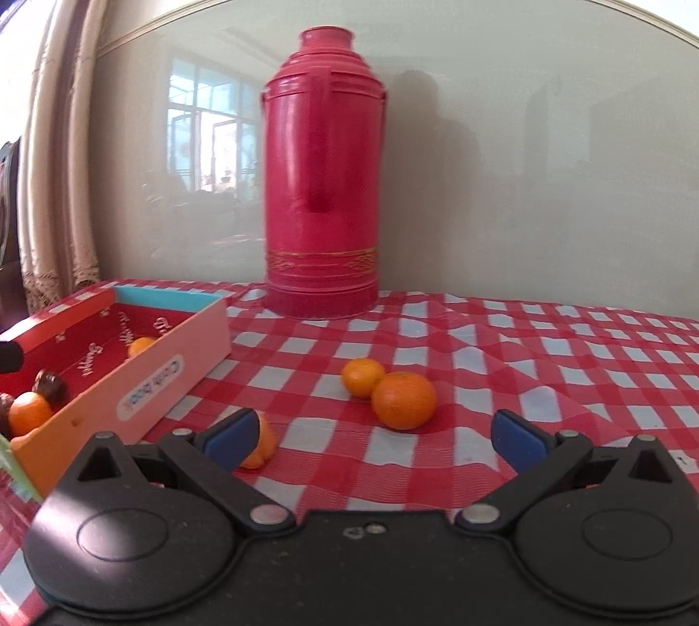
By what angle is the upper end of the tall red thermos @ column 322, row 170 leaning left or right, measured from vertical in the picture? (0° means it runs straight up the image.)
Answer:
2° right.
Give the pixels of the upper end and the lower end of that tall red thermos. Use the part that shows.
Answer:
column 329, row 25 and column 321, row 318
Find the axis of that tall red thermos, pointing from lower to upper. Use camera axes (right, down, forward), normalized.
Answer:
(0.02, -0.91, -0.42)
